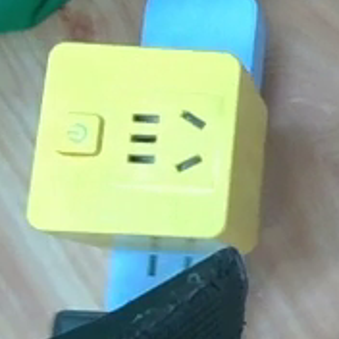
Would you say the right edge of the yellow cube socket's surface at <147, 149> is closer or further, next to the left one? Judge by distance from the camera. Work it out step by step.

Normal (right, down, forward): x=-0.24, y=-0.18, z=-0.95
Result: closer

